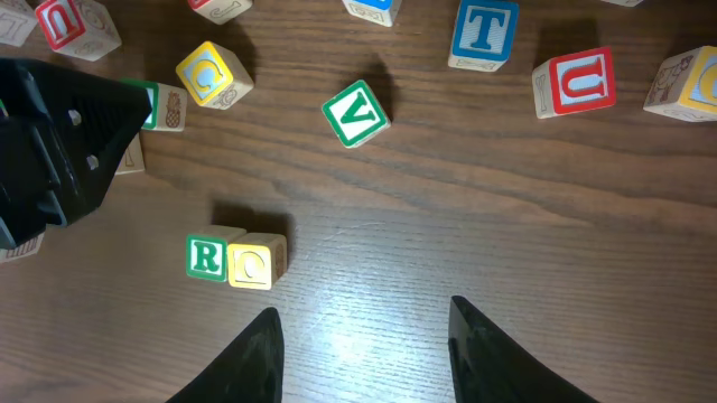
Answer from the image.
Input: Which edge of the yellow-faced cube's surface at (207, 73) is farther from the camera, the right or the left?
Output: the left edge
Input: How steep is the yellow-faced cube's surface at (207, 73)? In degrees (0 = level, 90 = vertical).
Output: 1°
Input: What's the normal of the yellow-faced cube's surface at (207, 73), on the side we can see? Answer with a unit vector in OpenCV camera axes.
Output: [-0.18, 0.17, -0.97]
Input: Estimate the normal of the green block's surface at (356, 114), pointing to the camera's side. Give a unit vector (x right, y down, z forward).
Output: [-0.17, 0.15, -0.97]
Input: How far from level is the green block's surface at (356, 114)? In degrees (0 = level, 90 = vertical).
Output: 0°
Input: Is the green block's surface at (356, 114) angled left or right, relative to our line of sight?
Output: left
